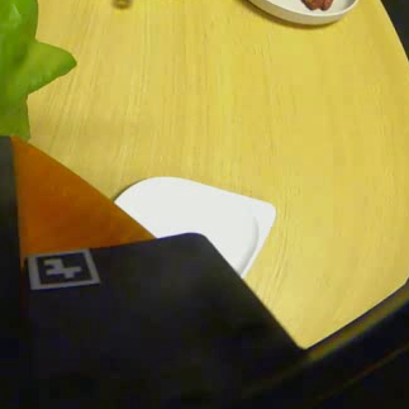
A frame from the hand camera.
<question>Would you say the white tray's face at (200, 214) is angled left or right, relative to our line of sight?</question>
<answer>right</answer>
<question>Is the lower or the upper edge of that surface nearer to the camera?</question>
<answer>the lower edge</answer>
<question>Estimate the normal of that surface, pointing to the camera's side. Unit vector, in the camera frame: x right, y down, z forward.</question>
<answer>x=0.23, y=-0.22, z=-0.95</answer>
